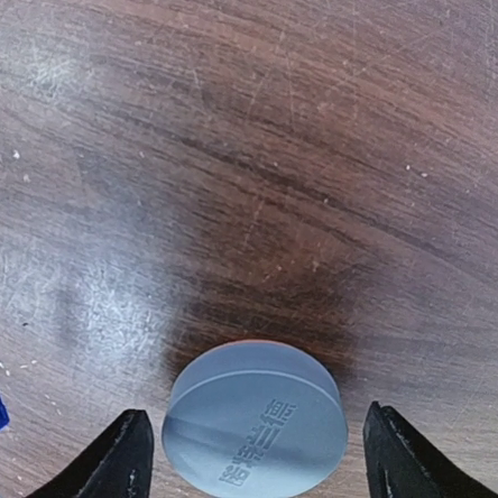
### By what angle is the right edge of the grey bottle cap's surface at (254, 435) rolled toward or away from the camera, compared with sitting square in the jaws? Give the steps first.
Normal (right, down, forward): x=-0.02, y=0.15, z=-0.99
Line between the fingertips: x=1.00, y=-0.02, z=-0.02
Result: 0 degrees

